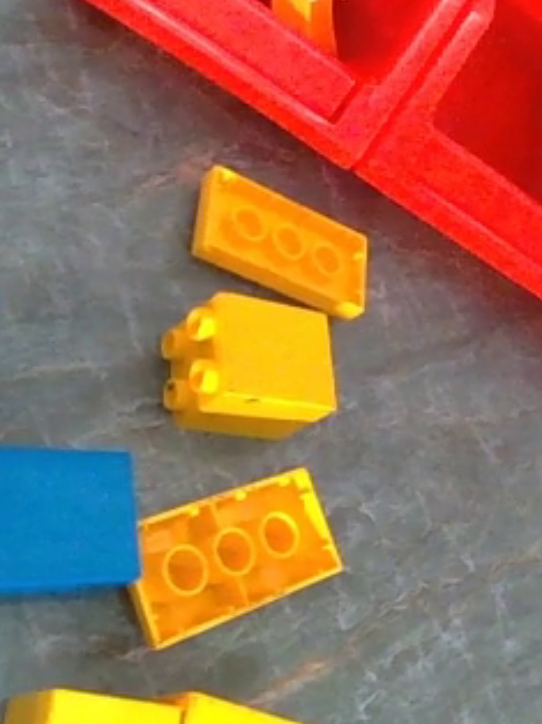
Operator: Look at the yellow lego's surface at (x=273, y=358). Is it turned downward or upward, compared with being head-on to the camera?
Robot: up
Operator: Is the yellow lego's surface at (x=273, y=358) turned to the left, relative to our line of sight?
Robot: no
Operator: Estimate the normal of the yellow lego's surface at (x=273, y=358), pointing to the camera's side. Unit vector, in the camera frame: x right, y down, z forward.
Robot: x=0.54, y=-0.33, z=-0.78
